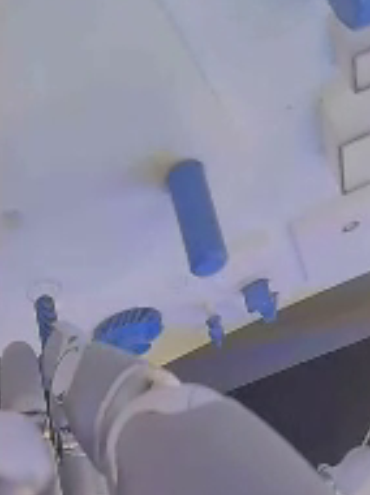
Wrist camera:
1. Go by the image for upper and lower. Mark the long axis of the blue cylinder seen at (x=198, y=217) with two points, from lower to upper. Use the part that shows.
(x=214, y=273) and (x=179, y=162)
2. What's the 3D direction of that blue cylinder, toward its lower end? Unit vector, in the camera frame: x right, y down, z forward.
(0.29, 0.83, -0.48)
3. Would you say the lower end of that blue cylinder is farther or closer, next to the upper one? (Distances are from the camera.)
Closer
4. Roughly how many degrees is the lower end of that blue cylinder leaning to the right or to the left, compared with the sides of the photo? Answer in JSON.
{"direction": "right", "degrees": 18}
